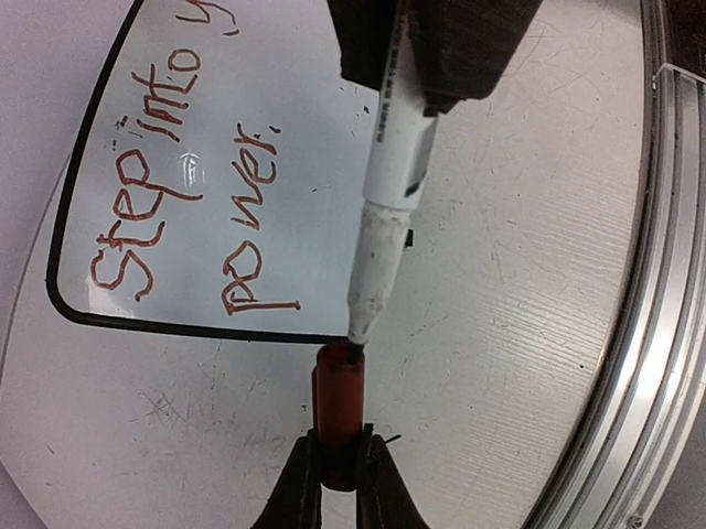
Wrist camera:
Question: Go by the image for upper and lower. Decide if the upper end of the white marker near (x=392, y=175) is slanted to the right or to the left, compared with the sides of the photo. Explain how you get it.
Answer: Ends: upper (x=414, y=4); lower (x=365, y=346)
Result: to the right

